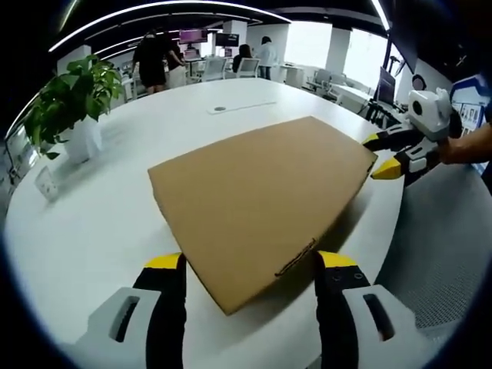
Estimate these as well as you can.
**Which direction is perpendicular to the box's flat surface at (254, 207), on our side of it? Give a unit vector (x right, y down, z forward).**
(0.07, -0.67, -0.73)

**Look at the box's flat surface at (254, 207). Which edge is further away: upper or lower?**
Upper.

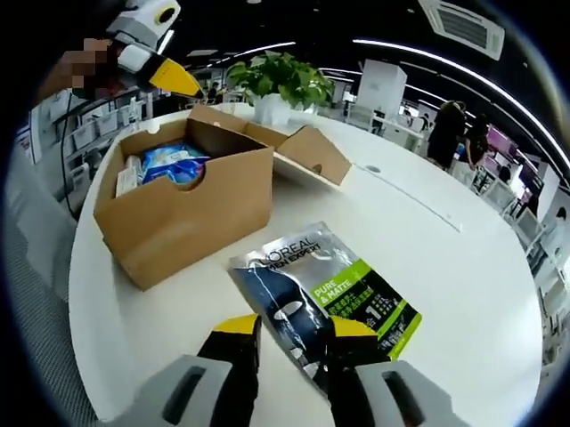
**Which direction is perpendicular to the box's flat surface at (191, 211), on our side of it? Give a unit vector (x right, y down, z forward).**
(0.66, 0.51, -0.56)

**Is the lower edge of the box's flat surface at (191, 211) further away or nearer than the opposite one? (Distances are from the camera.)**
Further away.

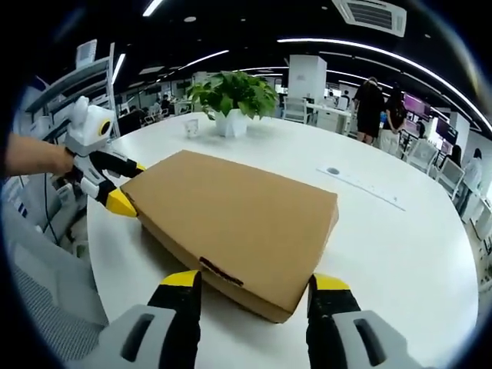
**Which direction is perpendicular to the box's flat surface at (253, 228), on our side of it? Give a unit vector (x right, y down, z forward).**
(-0.04, -0.83, -0.56)

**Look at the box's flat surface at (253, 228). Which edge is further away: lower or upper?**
Upper.

